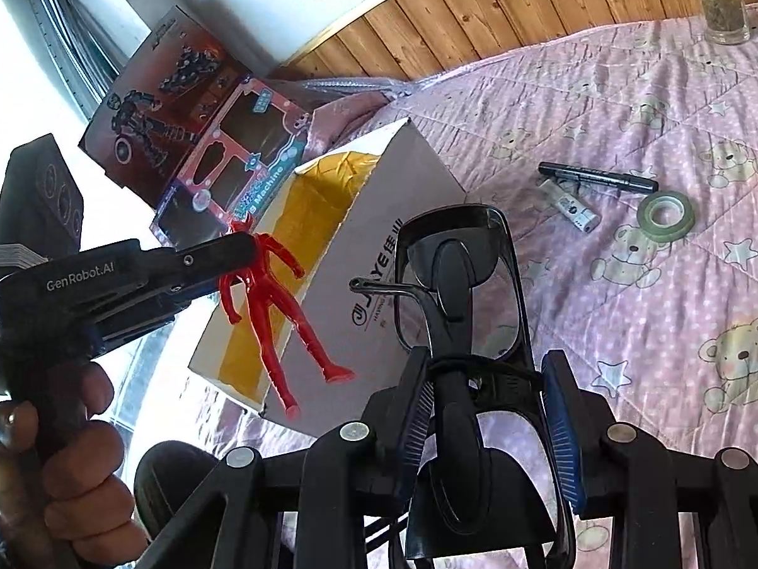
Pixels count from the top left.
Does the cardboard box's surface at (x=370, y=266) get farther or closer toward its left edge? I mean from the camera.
Closer
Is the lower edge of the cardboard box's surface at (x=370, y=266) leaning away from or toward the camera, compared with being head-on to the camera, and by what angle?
Toward by 6°
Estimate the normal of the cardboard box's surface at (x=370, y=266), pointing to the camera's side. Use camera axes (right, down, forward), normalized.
[0.67, -0.05, -0.74]
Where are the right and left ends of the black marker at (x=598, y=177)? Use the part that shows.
(x=658, y=187) and (x=538, y=168)
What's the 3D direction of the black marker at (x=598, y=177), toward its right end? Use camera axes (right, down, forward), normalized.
[0.46, 0.30, -0.84]
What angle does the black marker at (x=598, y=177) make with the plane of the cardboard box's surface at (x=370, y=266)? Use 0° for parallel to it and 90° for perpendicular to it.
66°
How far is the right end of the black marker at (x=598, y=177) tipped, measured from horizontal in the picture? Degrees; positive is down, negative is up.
9
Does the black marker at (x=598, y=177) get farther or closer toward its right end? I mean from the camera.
Closer
